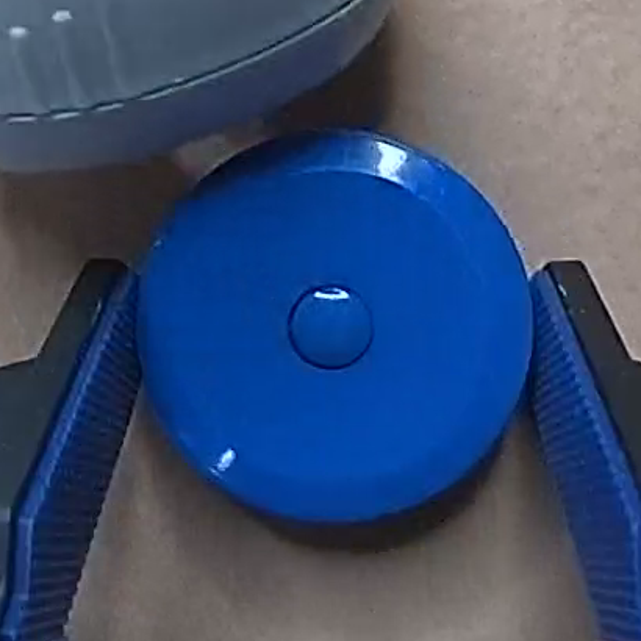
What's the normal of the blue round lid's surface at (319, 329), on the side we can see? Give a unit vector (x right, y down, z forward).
[-0.12, 0.10, -0.99]

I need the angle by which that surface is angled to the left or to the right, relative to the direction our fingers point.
left by 7 deg

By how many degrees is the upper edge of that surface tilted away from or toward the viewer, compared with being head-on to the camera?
toward by 6 deg

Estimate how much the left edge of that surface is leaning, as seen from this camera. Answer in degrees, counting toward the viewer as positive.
-7

